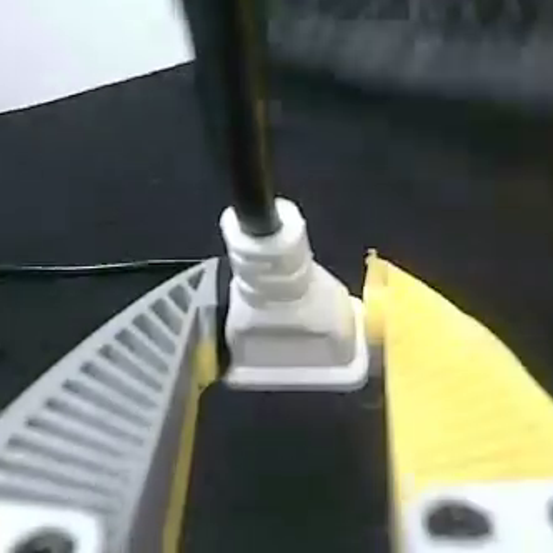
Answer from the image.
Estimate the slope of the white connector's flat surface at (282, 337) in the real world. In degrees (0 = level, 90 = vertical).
90 degrees
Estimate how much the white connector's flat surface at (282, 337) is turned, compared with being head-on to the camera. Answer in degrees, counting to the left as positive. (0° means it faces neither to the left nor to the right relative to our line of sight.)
2
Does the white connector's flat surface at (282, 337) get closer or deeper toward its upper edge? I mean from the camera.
closer
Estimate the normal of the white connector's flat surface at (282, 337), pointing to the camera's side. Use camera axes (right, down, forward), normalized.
(-0.04, 0.56, -0.83)
